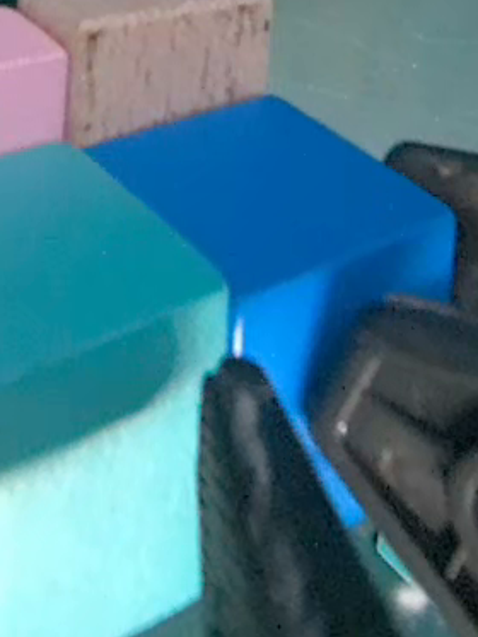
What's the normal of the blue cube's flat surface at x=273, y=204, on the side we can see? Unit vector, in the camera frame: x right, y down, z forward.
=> x=0.21, y=-0.74, z=-0.64
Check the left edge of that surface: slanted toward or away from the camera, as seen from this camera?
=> toward the camera
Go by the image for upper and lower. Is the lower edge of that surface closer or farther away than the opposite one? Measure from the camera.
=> closer
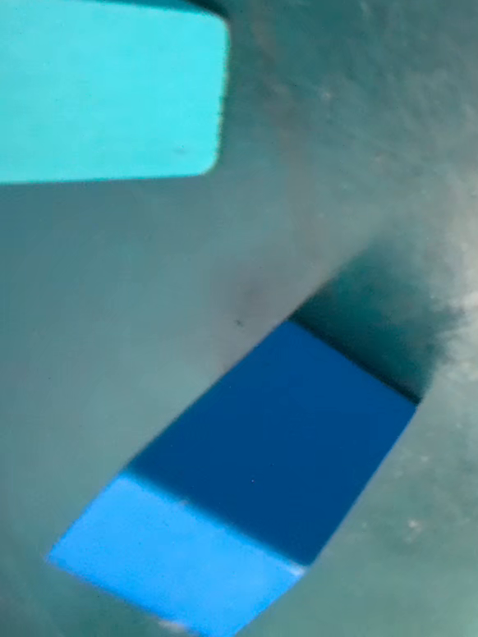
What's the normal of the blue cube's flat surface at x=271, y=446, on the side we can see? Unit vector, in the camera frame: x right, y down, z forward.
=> x=0.26, y=-0.46, z=-0.85
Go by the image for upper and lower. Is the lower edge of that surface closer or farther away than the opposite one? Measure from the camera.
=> closer
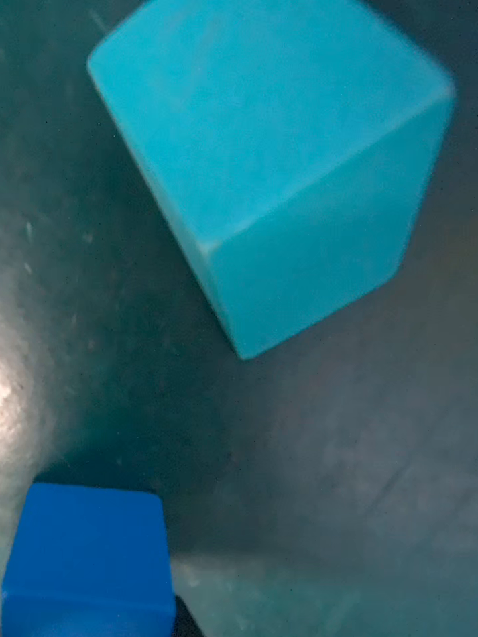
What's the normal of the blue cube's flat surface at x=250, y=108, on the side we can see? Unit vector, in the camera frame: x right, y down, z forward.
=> x=-0.15, y=-0.36, z=-0.92
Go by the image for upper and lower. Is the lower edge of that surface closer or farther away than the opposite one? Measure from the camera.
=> closer
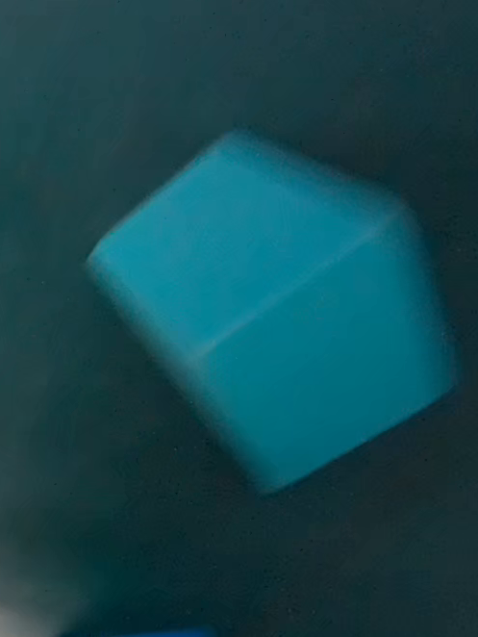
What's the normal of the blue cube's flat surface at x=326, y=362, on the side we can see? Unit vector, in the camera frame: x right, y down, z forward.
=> x=0.52, y=0.47, z=-0.71
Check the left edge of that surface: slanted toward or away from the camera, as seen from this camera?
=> toward the camera
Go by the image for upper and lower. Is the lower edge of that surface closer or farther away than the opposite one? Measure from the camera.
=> farther away
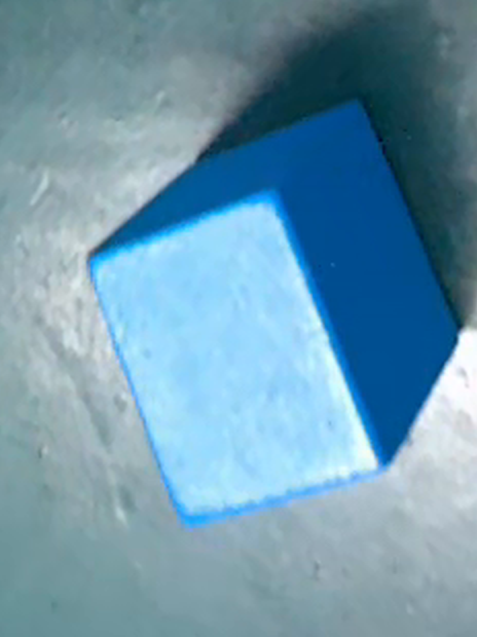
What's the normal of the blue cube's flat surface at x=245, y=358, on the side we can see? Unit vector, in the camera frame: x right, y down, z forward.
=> x=-0.42, y=0.39, z=-0.82
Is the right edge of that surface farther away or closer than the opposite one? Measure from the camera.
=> closer
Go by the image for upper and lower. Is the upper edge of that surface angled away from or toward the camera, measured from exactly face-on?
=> toward the camera
